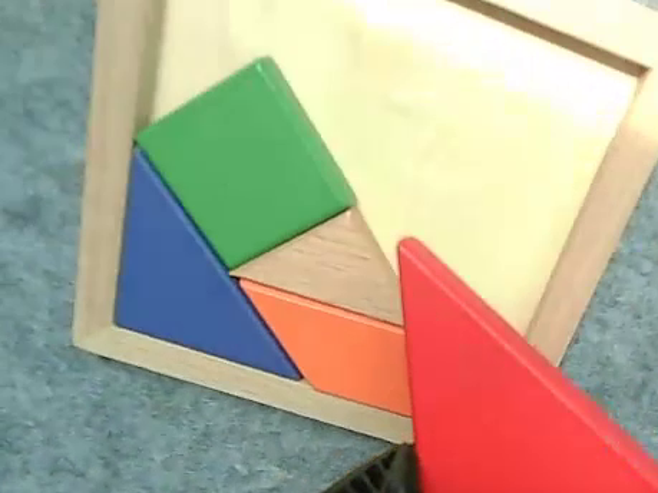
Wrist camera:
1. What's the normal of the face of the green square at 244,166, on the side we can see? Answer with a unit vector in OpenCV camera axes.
x=-0.23, y=0.32, z=-0.92
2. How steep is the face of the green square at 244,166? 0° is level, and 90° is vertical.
2°
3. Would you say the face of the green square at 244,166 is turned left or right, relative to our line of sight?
left
